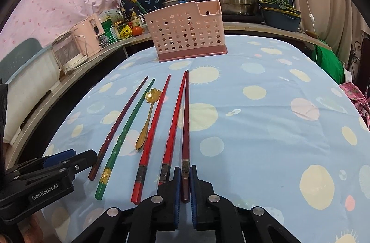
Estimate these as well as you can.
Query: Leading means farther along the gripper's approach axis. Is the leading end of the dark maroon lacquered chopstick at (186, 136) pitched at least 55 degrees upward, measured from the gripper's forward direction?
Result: No.
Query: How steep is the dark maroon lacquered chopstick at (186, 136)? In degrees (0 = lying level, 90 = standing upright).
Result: 1 degree.
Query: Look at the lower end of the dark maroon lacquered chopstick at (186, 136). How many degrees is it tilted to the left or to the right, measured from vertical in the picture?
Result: To the left by 1 degree.
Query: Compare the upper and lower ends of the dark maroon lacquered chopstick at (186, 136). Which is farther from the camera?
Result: The upper end.
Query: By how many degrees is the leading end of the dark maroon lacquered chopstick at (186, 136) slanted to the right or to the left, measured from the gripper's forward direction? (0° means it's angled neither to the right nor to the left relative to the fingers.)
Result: To the right by 1 degree.
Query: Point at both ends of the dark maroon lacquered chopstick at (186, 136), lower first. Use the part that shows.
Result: (184, 203) and (187, 70)
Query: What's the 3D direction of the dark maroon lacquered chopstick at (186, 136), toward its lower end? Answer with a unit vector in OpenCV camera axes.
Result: x=-0.02, y=0.69, z=-0.72
